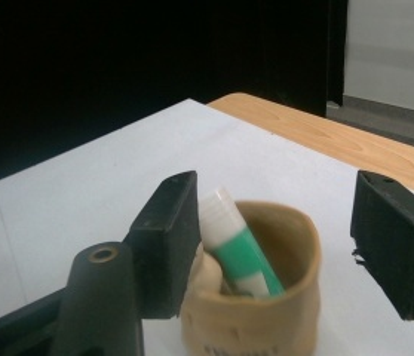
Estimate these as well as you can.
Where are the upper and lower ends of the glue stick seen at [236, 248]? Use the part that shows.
[205, 196] and [268, 302]

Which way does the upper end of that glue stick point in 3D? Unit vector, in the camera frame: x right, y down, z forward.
x=-0.50, y=-0.84, z=0.21

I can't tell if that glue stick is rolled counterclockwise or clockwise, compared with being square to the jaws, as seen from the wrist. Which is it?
counterclockwise

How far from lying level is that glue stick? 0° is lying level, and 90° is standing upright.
41 degrees

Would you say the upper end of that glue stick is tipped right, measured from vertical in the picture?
nope

